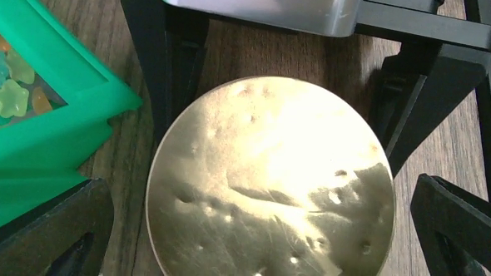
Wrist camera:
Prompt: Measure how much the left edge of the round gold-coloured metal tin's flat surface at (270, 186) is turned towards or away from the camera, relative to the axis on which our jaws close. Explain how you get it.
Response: Normal (right, down, forward): [-0.05, -0.10, -0.99]
Line between the fingertips: [1.00, -0.01, -0.05]
Result: 0 deg.

